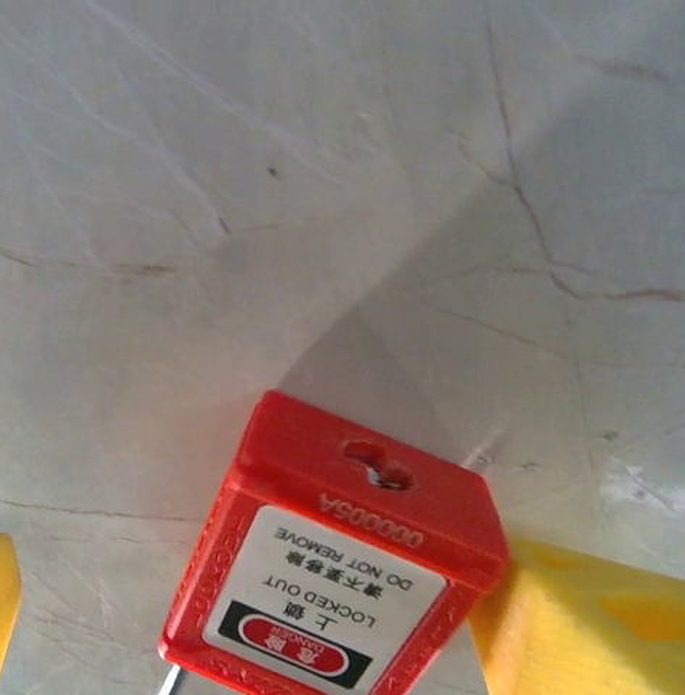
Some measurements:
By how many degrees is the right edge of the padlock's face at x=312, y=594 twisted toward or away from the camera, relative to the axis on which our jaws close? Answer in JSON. {"direction": "toward", "degrees": 11}
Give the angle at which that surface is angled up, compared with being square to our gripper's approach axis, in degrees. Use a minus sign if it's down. 3
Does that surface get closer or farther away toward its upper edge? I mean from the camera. closer
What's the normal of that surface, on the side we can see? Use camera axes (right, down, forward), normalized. [-0.02, 0.38, -0.93]
